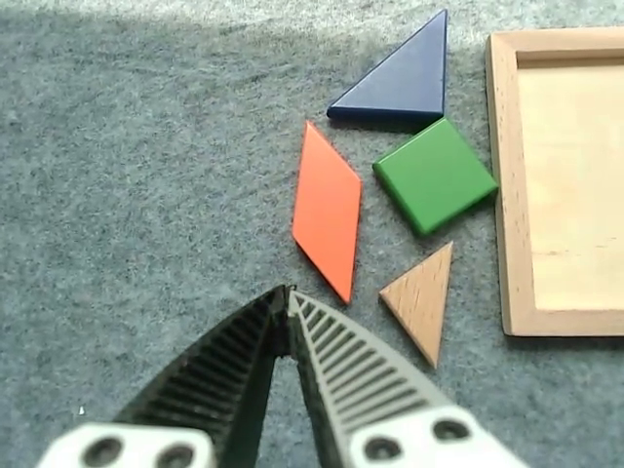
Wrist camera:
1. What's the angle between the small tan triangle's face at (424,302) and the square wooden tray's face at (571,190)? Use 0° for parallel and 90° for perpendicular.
2°
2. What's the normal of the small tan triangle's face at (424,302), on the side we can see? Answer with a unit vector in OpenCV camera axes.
(-0.07, -0.16, -0.99)
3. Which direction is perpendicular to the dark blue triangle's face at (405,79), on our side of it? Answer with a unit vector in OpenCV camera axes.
(-0.07, -0.15, -0.99)
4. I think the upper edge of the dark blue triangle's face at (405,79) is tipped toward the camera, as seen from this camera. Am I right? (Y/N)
N
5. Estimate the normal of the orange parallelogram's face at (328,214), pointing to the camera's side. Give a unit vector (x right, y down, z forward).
(-0.09, -0.15, -0.98)
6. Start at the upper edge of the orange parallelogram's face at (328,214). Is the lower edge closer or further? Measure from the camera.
closer
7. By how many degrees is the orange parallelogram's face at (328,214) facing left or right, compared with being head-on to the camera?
3° left
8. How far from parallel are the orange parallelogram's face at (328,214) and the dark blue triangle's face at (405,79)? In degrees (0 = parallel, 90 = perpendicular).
1°
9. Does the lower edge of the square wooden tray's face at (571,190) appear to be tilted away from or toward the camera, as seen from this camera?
toward
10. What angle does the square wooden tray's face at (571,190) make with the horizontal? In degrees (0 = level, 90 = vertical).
2°
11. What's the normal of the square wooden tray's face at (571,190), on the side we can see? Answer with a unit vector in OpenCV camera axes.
(-0.04, -0.14, -0.99)
